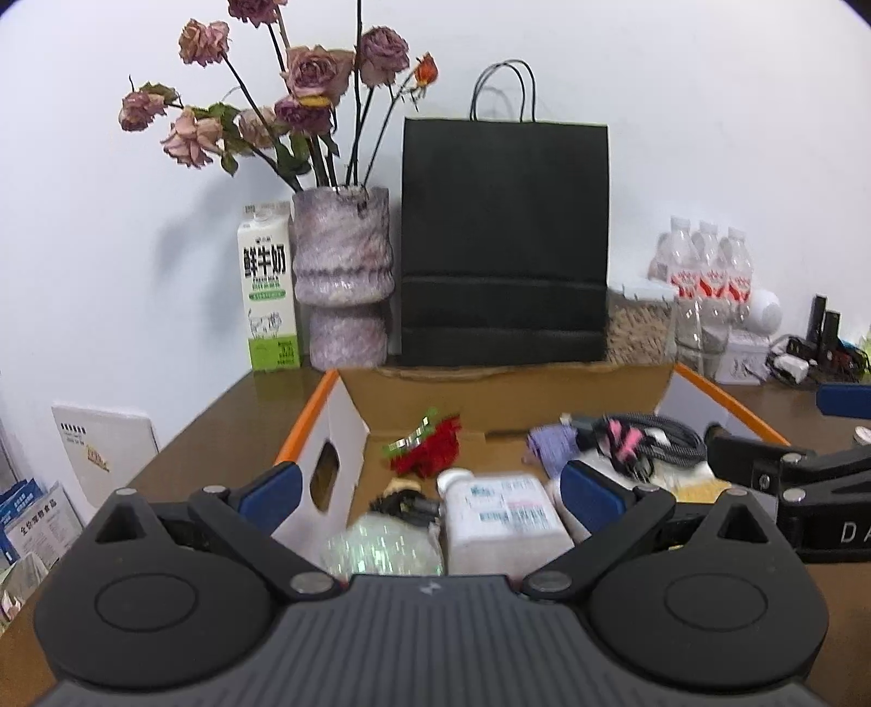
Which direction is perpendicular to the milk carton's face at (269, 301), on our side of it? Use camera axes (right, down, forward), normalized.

x=0.20, y=0.29, z=-0.93

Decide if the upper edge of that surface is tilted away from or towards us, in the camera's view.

towards

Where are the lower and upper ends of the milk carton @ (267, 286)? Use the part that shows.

(278, 369) and (261, 203)

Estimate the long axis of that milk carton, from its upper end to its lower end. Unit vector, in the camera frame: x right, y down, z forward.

x=0.03, y=0.95, z=0.30

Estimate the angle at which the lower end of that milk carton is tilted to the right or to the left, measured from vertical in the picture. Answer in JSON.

{"direction": "right", "degrees": 6}

